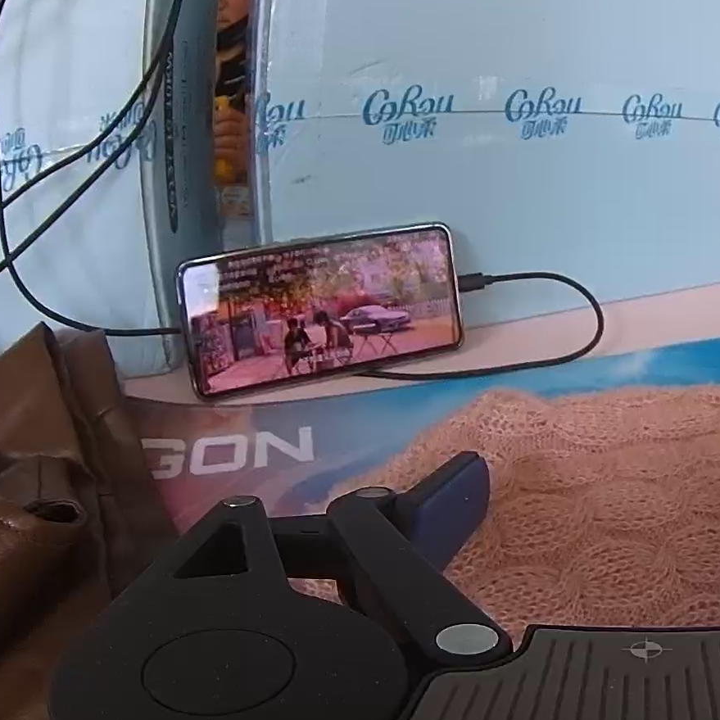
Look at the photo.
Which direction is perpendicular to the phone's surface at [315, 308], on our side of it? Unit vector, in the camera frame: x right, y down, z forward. x=0.17, y=0.12, z=-0.98
